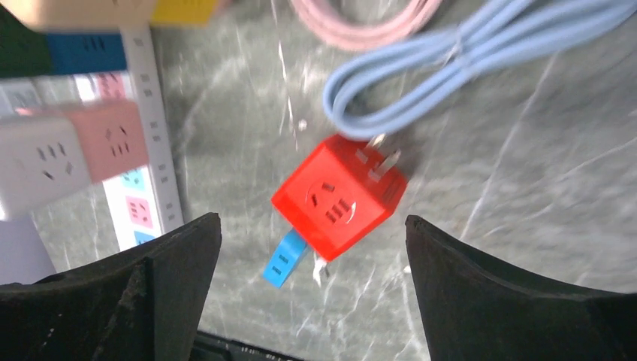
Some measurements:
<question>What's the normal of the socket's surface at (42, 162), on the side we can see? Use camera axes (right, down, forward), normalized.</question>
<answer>(0.95, 0.08, -0.30)</answer>
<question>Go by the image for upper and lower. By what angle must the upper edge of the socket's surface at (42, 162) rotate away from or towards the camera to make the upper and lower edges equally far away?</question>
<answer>Turn it 4 degrees away from the camera</answer>
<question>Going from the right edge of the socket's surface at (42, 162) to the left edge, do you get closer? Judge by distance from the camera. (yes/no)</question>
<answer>Yes</answer>
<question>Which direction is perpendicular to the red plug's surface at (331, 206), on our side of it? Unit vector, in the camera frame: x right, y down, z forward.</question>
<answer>(-0.37, 0.31, -0.88)</answer>
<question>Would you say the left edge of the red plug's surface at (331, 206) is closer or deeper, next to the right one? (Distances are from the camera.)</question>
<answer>Deeper</answer>
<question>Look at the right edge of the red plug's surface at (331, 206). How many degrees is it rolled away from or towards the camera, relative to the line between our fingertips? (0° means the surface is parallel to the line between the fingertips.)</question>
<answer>21 degrees towards</answer>
